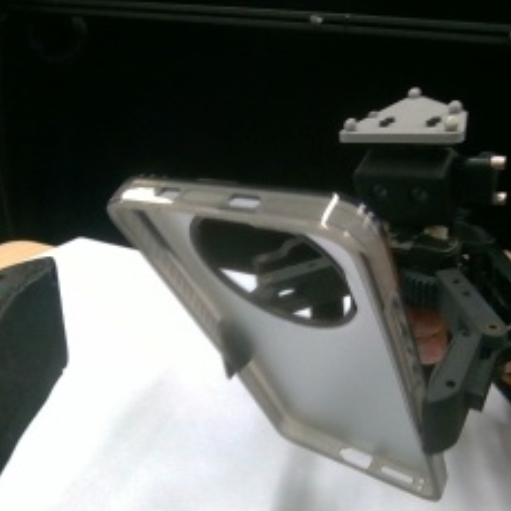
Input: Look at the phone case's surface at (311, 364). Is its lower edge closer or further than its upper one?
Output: Further
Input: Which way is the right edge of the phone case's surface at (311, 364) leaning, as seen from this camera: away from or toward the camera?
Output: Toward the camera
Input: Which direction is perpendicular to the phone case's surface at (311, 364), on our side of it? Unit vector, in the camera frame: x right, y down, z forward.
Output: [-0.49, 0.74, -0.46]
